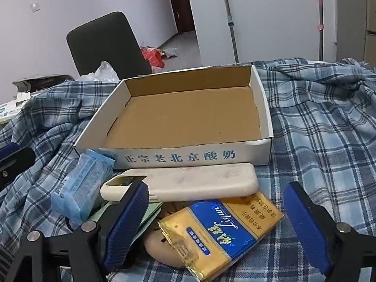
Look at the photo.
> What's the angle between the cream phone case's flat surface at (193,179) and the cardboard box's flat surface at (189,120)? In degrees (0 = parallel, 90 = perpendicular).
33 degrees
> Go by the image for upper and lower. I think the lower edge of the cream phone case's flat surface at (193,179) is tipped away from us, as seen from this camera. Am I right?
no
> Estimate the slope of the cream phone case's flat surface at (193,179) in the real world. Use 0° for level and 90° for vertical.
31 degrees
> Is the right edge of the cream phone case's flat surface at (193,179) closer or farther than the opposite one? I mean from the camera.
closer
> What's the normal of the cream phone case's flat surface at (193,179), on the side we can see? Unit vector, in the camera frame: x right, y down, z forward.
[-0.14, -0.98, -0.16]
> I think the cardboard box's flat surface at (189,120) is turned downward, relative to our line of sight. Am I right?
no
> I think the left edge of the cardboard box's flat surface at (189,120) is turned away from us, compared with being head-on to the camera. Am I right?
yes
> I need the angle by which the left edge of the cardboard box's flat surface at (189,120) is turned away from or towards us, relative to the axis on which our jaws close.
away from us by 8 degrees
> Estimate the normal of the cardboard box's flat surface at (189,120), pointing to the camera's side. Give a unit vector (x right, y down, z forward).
[-0.21, -0.72, -0.66]
